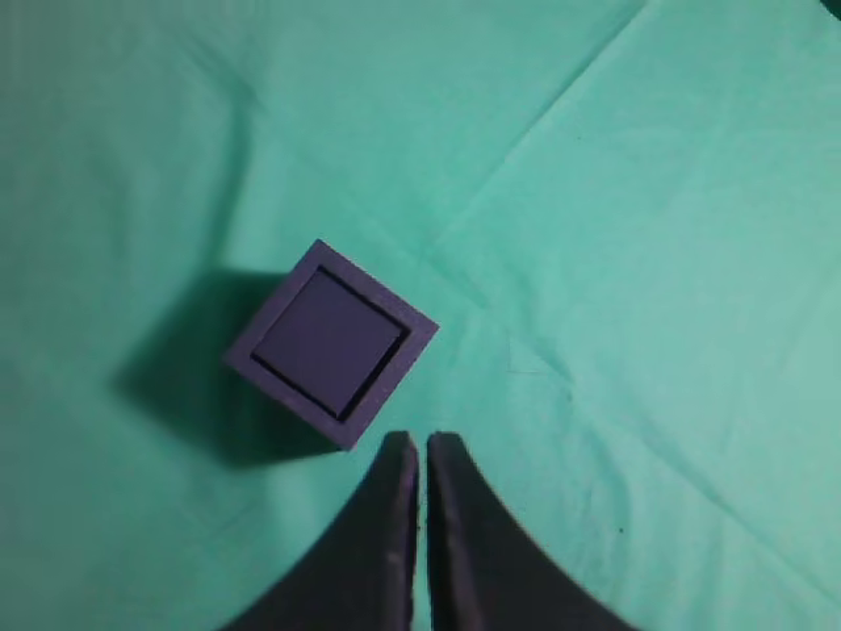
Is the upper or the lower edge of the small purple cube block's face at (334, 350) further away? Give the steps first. Normal (right, down, forward): x=0.07, y=-0.20, z=-0.98
Result: the upper edge
